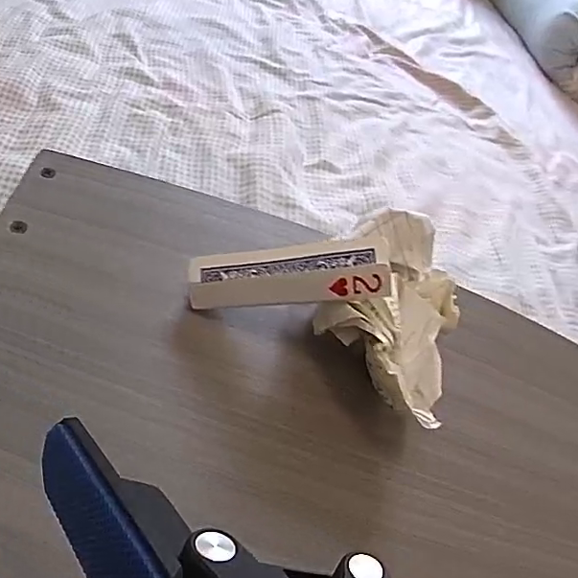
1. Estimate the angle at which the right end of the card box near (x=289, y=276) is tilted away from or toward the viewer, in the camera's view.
toward by 9°
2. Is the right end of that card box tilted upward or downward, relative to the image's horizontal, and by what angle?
up by 7°
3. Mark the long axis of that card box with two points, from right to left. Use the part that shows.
(x=390, y=263) and (x=186, y=287)
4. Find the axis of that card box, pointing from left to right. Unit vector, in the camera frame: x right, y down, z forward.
[0.98, -0.09, -0.15]
